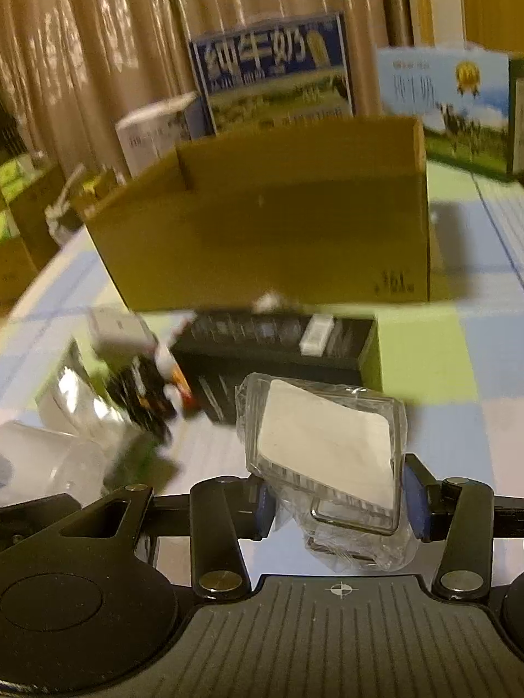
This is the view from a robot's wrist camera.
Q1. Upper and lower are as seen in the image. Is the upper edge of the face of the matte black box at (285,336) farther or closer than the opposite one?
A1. Farther

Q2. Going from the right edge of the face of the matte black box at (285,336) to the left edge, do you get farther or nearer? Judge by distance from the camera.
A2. Farther

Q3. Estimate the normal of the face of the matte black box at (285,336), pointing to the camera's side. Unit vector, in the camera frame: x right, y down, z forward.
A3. [-0.29, -0.69, -0.67]

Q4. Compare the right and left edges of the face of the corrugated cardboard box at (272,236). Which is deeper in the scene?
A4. Left

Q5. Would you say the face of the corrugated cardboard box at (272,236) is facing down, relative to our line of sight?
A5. Yes

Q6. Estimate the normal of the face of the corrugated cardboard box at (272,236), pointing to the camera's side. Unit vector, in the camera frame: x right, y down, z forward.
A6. [-0.26, 0.72, -0.64]

